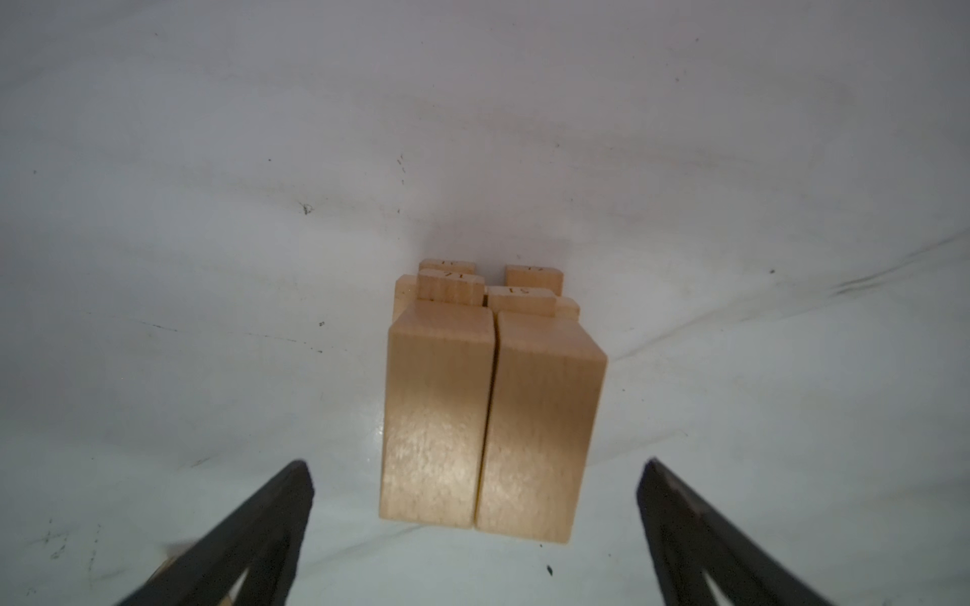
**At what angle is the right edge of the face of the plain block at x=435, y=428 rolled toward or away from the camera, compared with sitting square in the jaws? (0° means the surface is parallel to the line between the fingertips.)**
toward by 2°

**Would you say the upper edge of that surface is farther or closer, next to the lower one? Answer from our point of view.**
closer

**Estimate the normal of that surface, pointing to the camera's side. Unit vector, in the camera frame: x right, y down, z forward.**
x=0.01, y=0.26, z=-0.97

